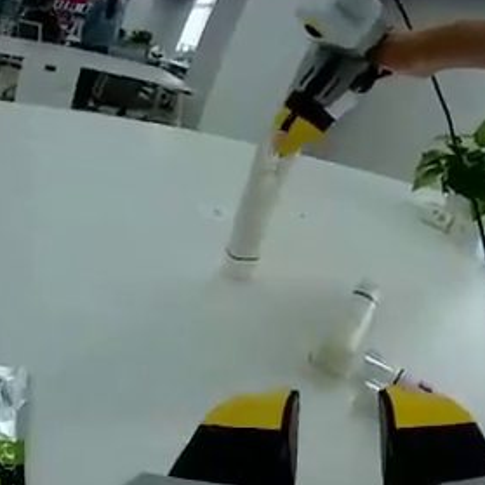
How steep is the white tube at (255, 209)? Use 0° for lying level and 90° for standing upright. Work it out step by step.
Ends: upper (279, 142); lower (233, 277)
Axis, lower to upper (right, down, forward): x=0.29, y=-0.87, z=-0.40
Up: x=0.29, y=-0.86, z=-0.43
Result: 88 degrees.
